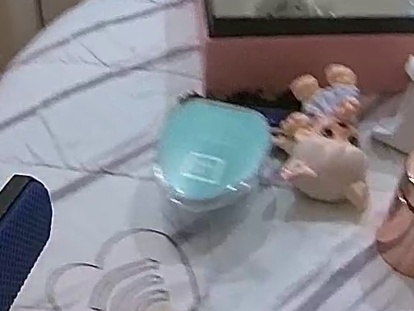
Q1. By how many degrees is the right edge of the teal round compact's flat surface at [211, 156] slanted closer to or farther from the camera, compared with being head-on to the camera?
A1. Farther by 4 deg.

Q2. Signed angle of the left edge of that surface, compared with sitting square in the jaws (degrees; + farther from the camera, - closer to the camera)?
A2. -5

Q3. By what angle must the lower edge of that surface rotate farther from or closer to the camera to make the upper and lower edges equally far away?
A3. Turn it farther from the camera by 43 deg.

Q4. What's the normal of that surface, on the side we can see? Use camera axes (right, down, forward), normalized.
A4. [0.04, -0.69, -0.73]

